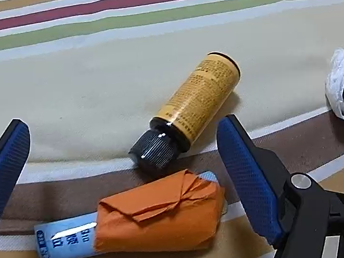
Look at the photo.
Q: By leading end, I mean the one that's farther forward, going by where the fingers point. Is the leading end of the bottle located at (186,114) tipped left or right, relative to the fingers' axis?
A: Right
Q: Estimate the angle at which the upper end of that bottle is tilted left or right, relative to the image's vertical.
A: Right by 38 degrees
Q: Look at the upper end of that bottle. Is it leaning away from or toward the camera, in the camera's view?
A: Away
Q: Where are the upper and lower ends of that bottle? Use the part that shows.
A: (228,56) and (141,169)
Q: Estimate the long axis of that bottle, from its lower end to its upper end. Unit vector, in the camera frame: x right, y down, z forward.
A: x=0.59, y=-0.75, z=0.31
